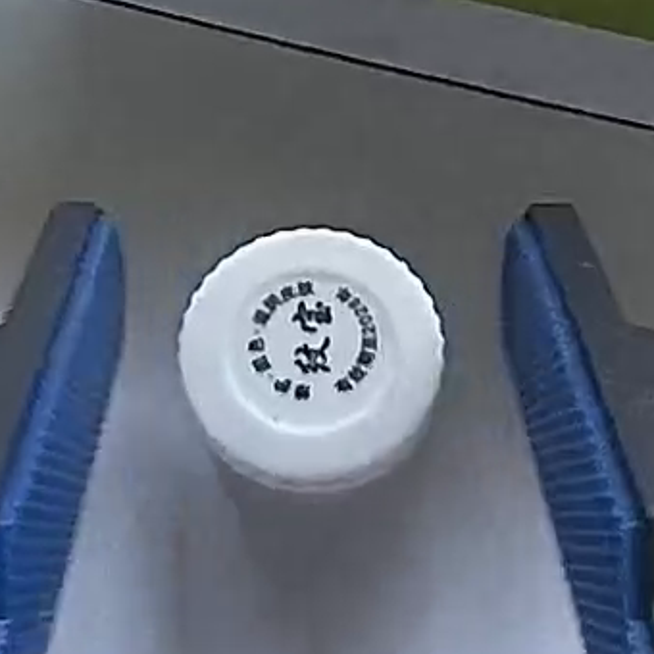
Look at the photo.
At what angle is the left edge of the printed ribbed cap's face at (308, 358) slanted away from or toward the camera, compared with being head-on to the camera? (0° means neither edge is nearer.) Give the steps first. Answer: Normal (right, down, forward): [-0.03, -0.24, -0.97]
Result: 2 deg away
